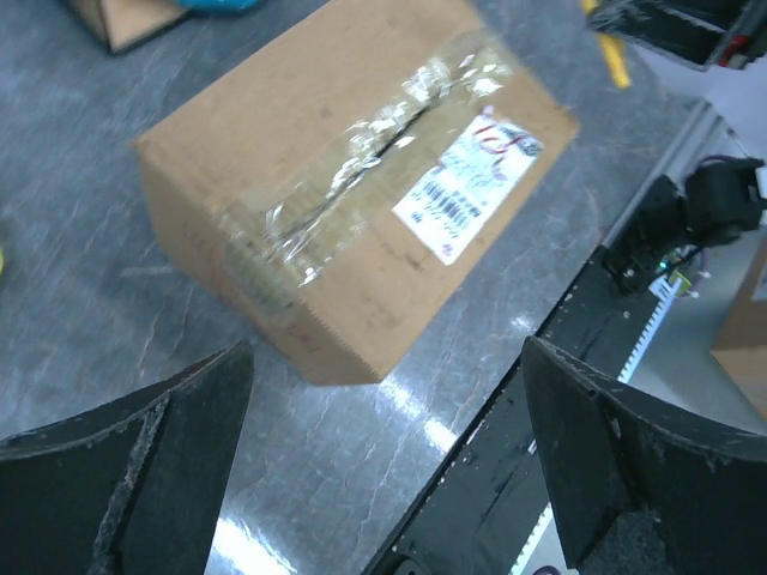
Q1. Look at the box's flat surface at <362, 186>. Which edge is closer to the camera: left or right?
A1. left

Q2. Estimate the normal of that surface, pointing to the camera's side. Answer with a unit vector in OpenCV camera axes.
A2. [0.36, -0.20, -0.91]

